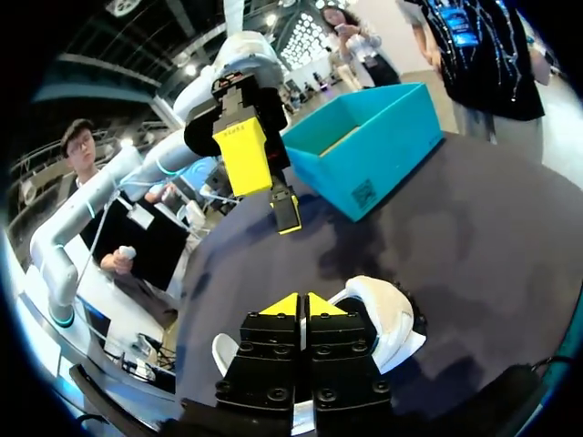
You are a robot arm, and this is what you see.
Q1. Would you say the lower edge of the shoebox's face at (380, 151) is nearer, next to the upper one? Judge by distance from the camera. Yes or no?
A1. No.

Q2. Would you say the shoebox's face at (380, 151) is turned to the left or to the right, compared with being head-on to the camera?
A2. Right.

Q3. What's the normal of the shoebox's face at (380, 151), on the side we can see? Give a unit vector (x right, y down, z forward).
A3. x=0.29, y=0.42, z=-0.86

